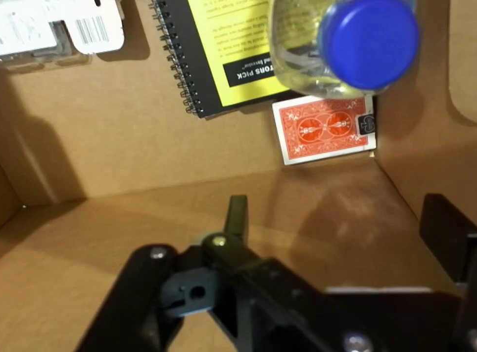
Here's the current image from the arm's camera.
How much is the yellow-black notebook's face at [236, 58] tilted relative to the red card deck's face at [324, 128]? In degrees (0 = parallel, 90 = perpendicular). 8 deg.
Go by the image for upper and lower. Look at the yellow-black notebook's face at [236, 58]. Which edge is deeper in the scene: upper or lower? Lower.
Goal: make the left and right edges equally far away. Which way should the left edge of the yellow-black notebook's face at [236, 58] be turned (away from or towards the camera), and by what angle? Turn it 8 deg towards the camera.
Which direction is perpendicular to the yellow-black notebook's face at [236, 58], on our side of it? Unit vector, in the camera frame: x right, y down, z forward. [-0.13, 0.45, -0.88]
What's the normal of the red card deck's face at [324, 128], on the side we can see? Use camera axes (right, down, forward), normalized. [-0.03, 0.53, -0.85]
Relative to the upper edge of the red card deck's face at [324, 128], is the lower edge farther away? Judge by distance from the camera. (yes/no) Yes.
